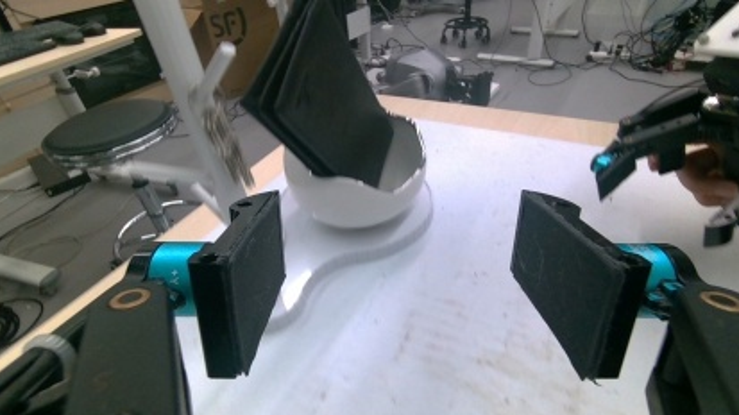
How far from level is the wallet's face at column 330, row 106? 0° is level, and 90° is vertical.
85°
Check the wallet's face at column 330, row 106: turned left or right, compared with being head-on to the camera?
right
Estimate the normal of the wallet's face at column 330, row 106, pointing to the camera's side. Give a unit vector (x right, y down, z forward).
[0.90, 0.13, -0.42]
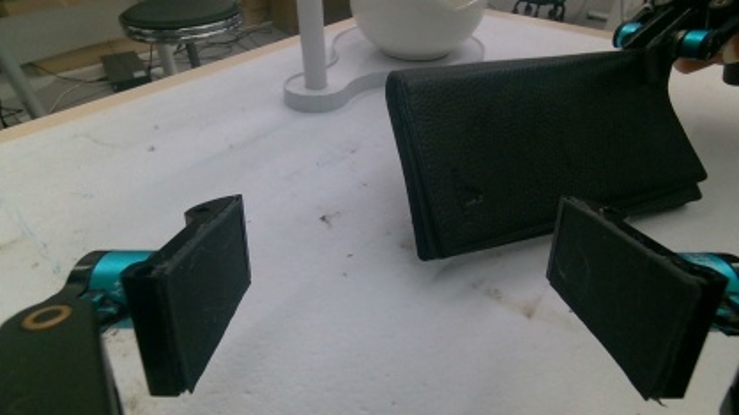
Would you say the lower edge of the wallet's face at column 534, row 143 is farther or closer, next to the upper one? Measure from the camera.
closer
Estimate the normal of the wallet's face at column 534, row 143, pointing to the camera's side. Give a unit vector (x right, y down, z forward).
[0.26, -0.15, -0.95]
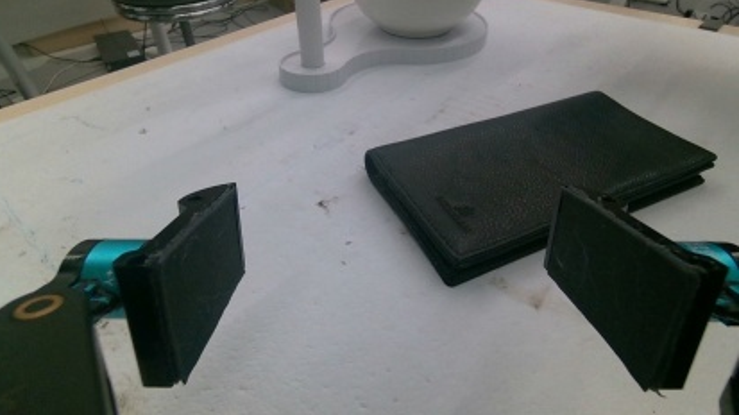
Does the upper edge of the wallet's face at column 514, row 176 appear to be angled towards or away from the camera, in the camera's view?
away from the camera
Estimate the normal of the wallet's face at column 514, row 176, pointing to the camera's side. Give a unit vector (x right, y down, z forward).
[0.03, -0.72, -0.70]
